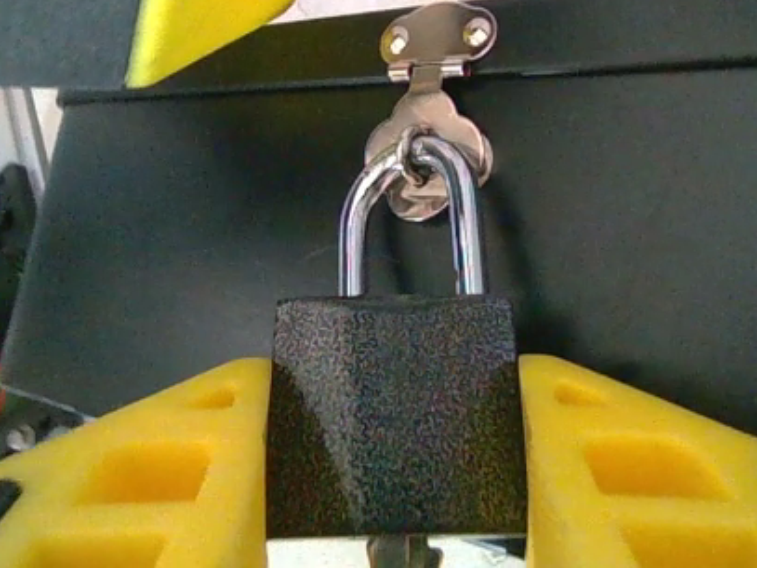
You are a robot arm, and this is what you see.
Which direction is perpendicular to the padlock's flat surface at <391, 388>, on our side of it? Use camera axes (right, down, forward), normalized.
x=-0.11, y=0.00, z=-0.99
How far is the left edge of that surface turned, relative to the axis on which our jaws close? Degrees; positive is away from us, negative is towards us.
5
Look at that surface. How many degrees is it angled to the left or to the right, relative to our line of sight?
5° to the left
